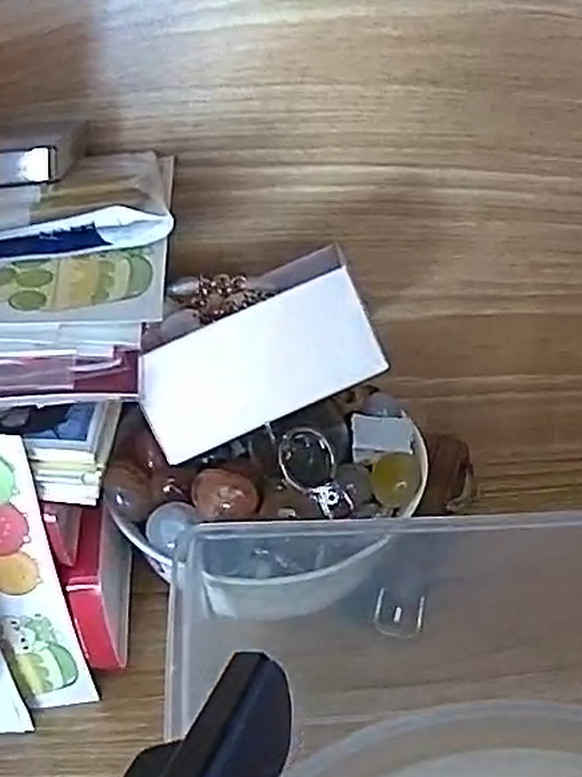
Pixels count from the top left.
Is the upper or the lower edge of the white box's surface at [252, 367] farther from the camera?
Lower.
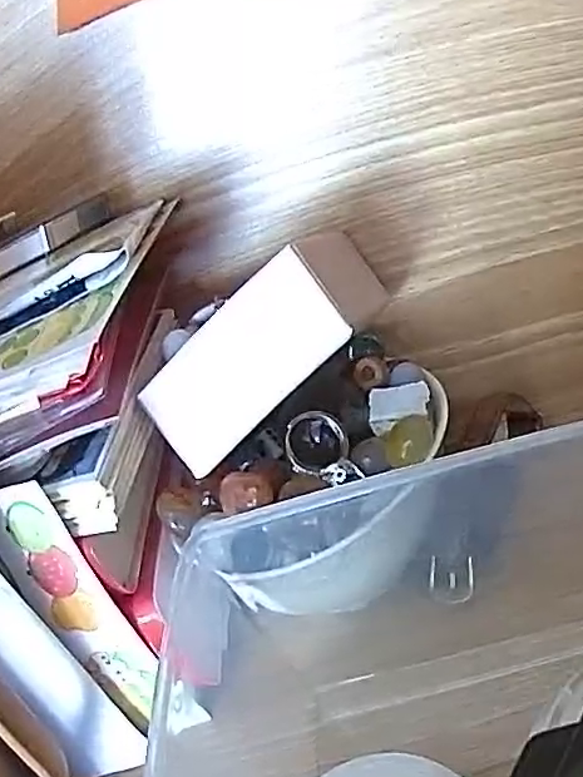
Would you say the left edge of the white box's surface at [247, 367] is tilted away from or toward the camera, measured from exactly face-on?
Away.
